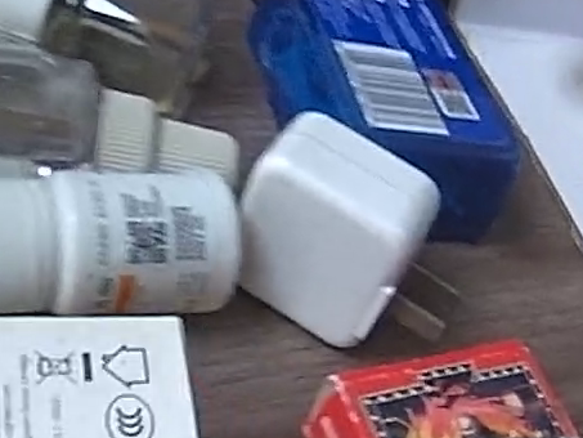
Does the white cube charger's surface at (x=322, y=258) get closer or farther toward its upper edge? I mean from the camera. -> closer
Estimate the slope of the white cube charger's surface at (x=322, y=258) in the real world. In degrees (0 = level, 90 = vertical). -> 86 deg
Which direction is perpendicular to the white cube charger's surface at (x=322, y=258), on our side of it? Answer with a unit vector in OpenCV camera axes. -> [-0.37, 0.50, -0.78]
